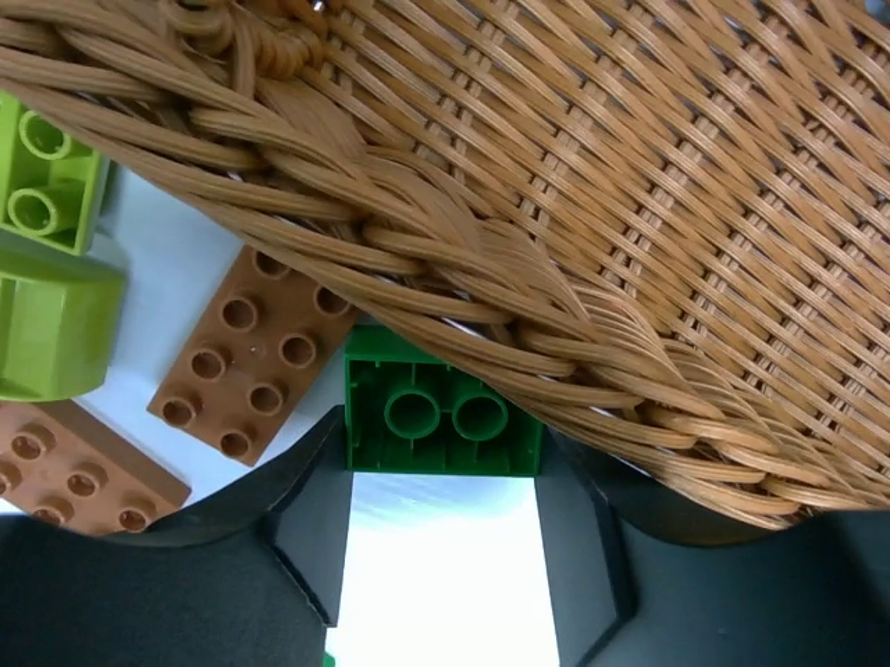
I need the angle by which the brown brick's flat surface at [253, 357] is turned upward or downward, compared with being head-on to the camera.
downward by 22 deg
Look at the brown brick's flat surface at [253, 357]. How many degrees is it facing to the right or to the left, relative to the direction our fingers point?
to the left by 1 deg
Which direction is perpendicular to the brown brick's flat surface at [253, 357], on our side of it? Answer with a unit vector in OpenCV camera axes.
[-0.02, 0.31, -0.95]
